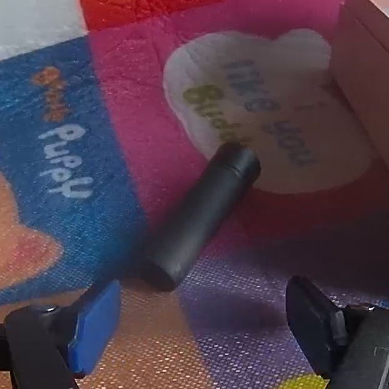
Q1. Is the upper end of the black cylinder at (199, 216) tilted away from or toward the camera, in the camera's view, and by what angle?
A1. away by 36°

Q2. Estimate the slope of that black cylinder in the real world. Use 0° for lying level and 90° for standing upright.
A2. 5°

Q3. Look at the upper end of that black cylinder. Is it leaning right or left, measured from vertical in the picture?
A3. right

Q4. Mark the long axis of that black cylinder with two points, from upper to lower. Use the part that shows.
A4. (251, 150) and (146, 282)

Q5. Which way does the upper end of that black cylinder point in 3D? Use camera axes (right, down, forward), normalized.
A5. [0.52, -0.62, 0.59]

